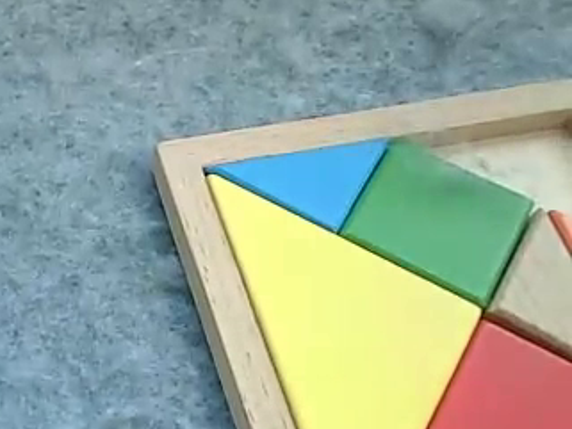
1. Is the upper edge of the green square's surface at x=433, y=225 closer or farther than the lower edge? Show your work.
Normal (right, down, forward): [0.28, -0.58, -0.77]
Result: farther
